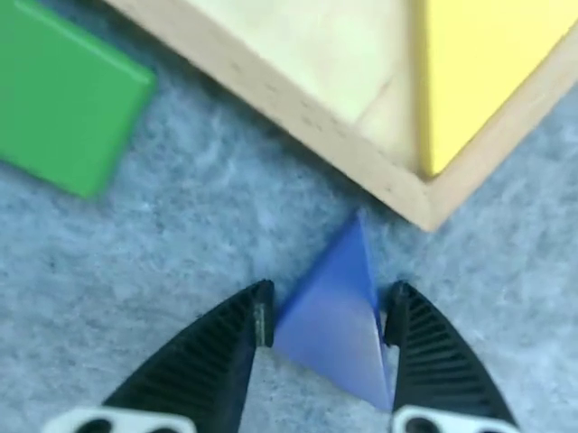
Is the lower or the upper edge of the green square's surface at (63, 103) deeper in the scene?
Lower

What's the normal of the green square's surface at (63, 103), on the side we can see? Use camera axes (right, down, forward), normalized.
(-0.01, 0.42, -0.91)

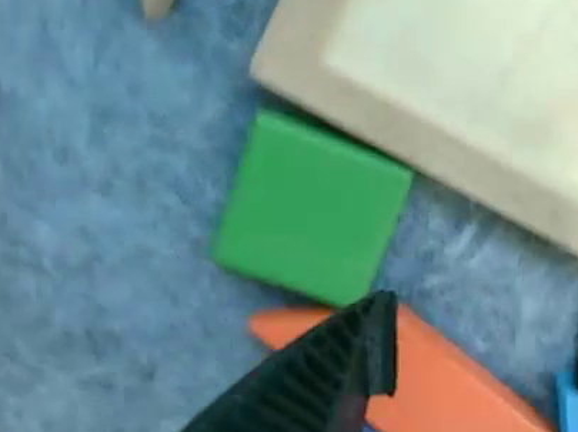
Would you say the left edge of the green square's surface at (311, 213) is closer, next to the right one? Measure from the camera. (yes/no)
No

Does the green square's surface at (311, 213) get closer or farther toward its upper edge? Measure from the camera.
Closer

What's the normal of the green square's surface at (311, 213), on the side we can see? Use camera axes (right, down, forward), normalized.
(-0.27, 0.25, -0.93)

